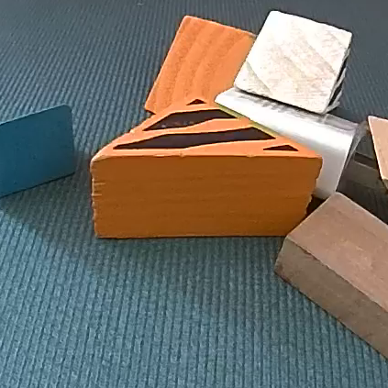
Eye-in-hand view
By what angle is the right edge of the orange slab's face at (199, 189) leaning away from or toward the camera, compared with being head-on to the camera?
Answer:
10° away from the camera
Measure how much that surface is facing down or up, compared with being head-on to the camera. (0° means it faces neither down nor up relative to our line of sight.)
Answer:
39° down
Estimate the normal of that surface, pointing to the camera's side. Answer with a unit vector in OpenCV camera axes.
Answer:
(0.13, 0.63, -0.77)
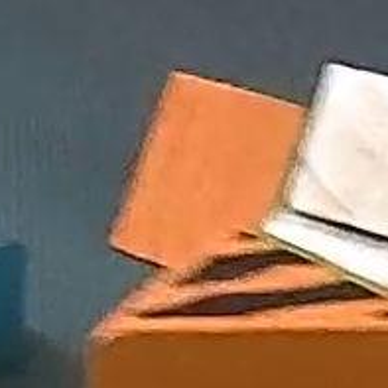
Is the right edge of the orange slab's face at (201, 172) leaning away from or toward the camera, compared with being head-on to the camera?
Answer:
toward the camera
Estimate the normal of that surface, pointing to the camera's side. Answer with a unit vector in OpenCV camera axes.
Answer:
(-0.22, -0.33, -0.92)
